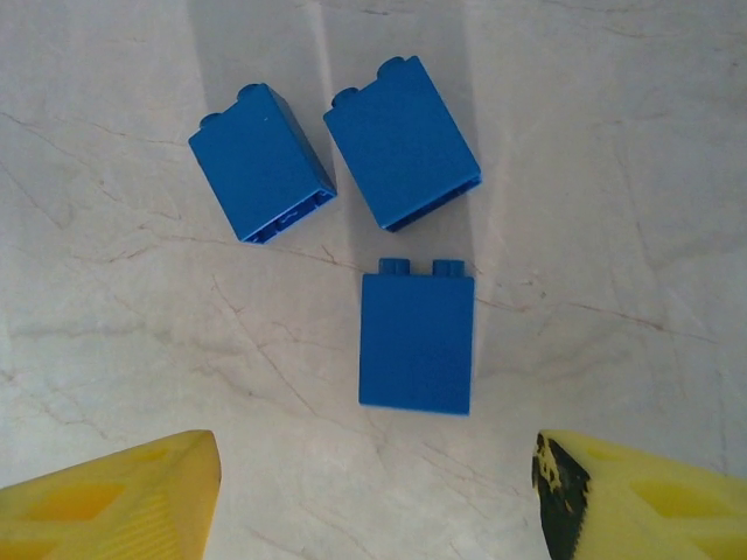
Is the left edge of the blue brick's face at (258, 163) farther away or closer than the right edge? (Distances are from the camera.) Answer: Farther away.
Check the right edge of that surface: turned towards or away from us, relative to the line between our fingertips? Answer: Towards.
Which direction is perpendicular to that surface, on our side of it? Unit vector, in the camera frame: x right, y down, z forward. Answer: (-0.26, 0.02, -0.97)
